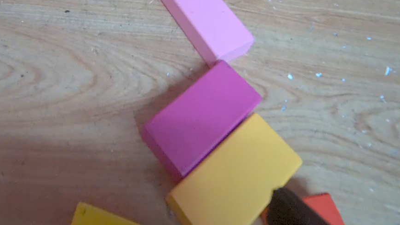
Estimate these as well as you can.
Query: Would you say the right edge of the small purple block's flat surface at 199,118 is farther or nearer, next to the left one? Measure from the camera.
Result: Farther.
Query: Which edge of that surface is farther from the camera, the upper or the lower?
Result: The upper edge.
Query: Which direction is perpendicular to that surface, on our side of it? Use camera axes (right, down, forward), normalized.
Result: [0.26, -0.38, -0.89]
